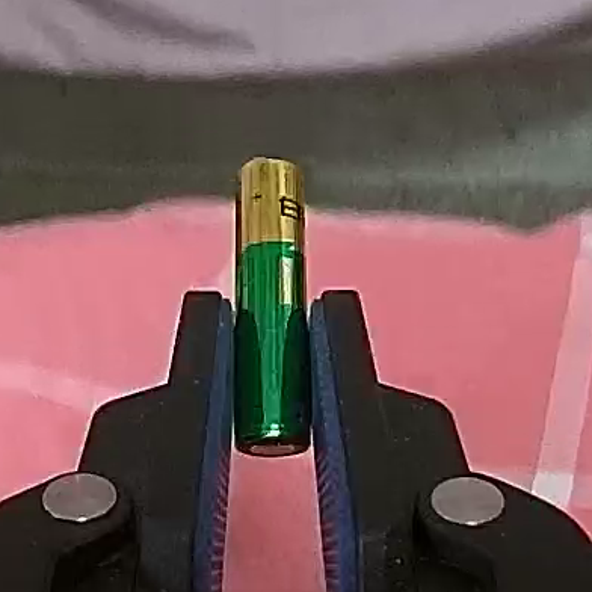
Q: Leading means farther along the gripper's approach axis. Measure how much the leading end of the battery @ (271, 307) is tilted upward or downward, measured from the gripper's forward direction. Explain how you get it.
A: Ends: upper (267, 157); lower (275, 456)
Axis, lower to upper (right, down, forward): x=-0.04, y=-0.82, z=0.56
Fingers: x=-0.04, y=-0.47, z=0.88
Result: 27° up
